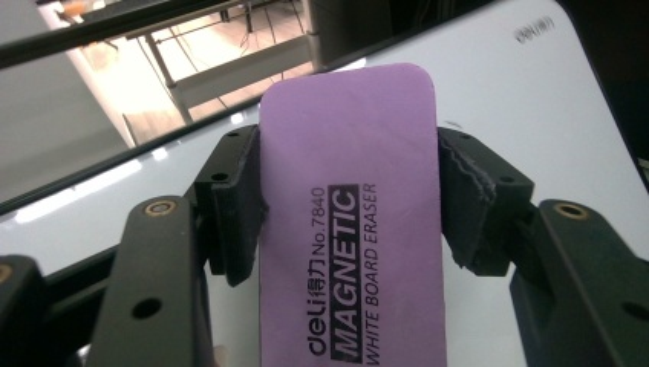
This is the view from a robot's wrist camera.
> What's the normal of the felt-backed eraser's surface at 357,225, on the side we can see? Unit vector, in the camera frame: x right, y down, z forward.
[-0.16, -0.05, -0.99]
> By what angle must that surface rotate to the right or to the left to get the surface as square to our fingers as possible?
Turn it right by 9 degrees
